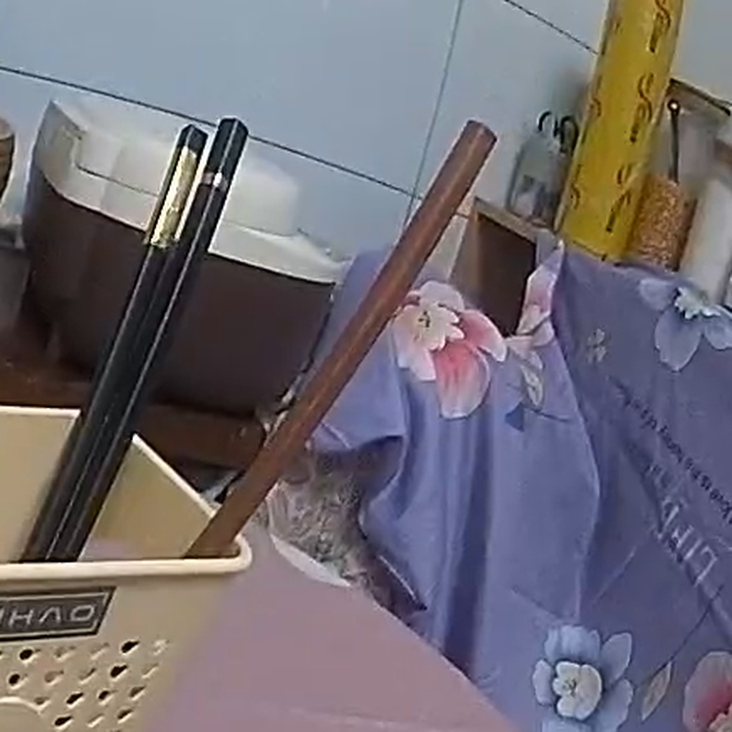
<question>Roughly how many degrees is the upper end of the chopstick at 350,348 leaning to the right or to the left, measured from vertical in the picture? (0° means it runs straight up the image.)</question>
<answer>Right by 33°.</answer>
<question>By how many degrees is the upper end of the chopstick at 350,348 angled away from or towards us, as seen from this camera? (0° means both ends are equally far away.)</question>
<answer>Away by 8°.</answer>
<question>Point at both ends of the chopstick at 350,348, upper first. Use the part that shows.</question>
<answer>484,126 and 196,561</answer>
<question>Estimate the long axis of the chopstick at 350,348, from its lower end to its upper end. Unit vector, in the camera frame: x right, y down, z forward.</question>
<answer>x=0.59, y=-0.80, z=0.13</answer>
